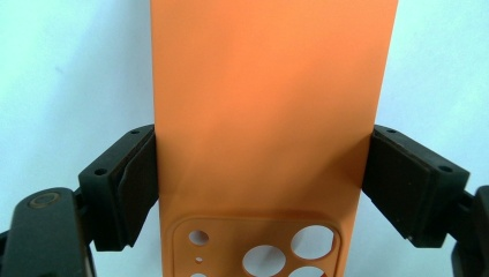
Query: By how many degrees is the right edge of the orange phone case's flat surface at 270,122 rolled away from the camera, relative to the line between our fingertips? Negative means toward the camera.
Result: 2
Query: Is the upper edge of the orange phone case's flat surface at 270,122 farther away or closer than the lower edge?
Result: closer
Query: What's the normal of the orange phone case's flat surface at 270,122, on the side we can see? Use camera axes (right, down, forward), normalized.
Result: x=0.03, y=0.26, z=-0.97
